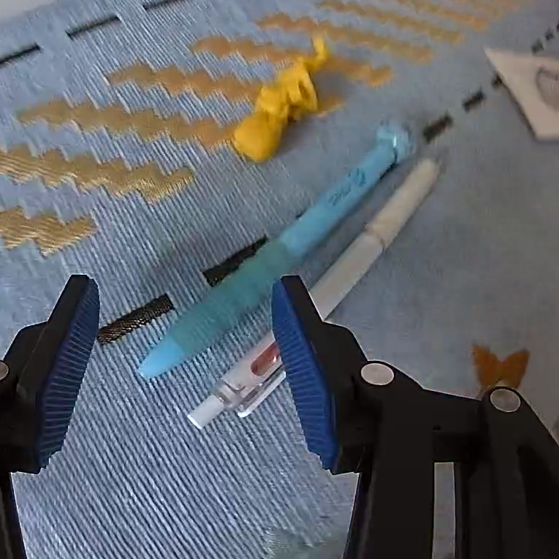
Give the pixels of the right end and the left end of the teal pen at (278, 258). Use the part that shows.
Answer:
(406, 131) and (141, 375)
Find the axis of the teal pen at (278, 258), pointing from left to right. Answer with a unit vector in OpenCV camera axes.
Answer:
[0.68, -0.63, 0.38]
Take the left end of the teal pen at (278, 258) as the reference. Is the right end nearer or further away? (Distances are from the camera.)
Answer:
further away
